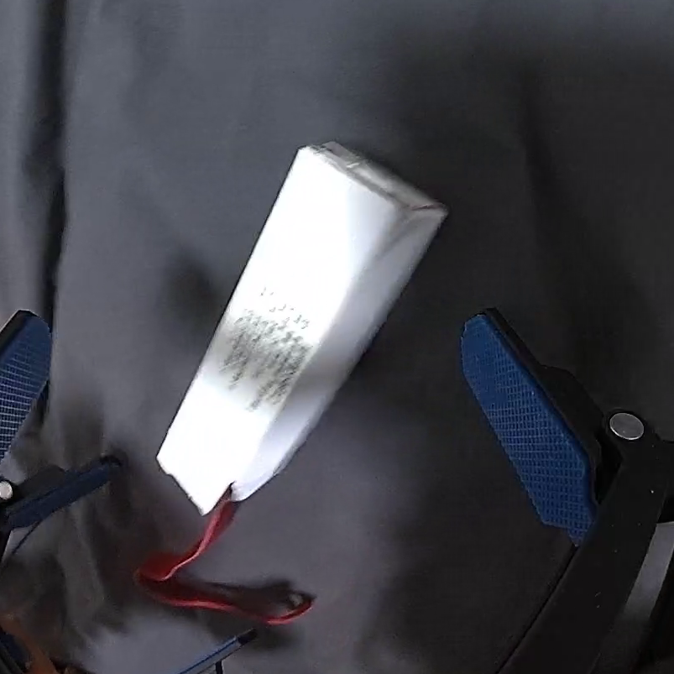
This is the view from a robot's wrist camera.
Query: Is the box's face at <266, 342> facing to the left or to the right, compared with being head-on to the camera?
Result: to the left
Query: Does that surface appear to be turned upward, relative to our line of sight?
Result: nope
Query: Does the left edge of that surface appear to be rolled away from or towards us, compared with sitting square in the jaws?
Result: away from us
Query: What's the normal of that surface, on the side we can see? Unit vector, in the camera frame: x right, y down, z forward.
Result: x=-0.53, y=0.26, z=-0.81
